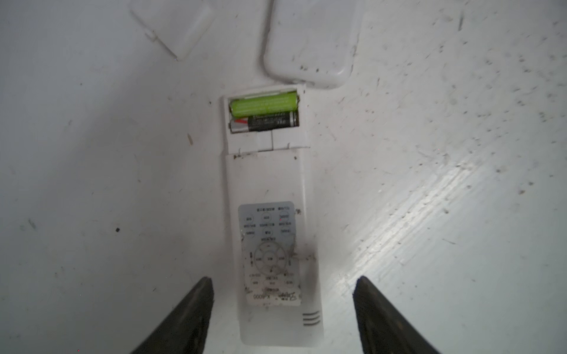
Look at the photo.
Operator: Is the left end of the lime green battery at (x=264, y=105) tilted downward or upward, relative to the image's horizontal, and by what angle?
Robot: Down by 9°.
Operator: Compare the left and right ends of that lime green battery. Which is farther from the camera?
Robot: Left.
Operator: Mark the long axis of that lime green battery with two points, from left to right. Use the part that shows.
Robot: (x=230, y=110) and (x=297, y=100)
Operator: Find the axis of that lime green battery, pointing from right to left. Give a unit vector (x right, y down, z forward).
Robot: (-0.98, 0.08, 0.19)
